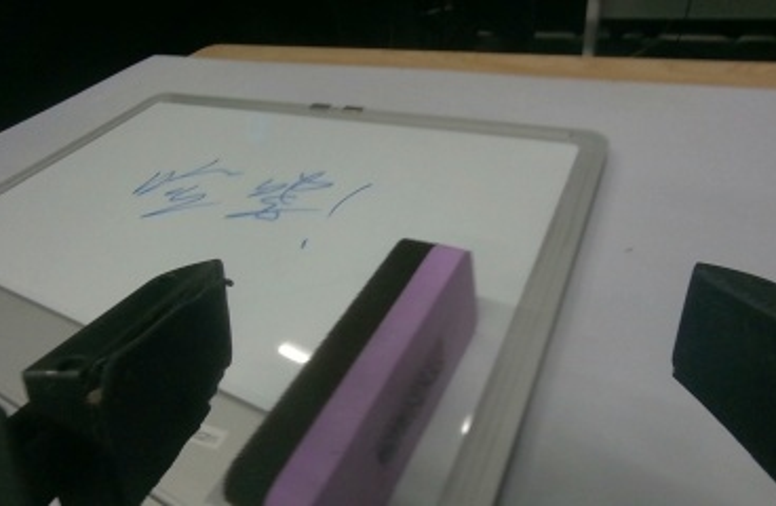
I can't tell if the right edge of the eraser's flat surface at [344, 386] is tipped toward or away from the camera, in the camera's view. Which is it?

toward the camera

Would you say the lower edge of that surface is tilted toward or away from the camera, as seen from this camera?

toward the camera

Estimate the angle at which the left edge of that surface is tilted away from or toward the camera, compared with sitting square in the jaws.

away from the camera by 6 deg

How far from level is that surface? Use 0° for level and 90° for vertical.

3 deg

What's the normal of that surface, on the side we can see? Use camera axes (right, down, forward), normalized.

[-0.12, -0.75, -0.65]

